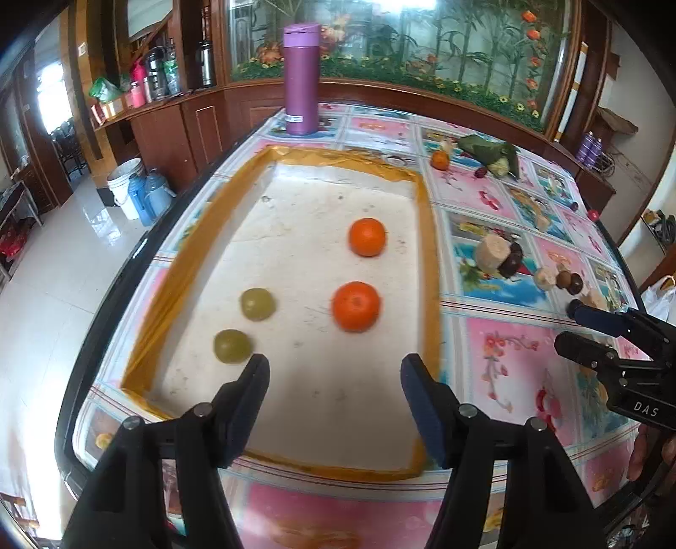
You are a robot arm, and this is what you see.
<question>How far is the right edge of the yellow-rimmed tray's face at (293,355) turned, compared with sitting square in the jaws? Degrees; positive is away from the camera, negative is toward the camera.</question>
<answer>2</answer>
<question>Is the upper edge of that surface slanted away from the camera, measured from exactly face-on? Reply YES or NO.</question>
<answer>YES</answer>
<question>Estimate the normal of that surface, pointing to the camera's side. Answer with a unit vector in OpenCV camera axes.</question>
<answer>x=0.06, y=-0.61, z=-0.79</answer>
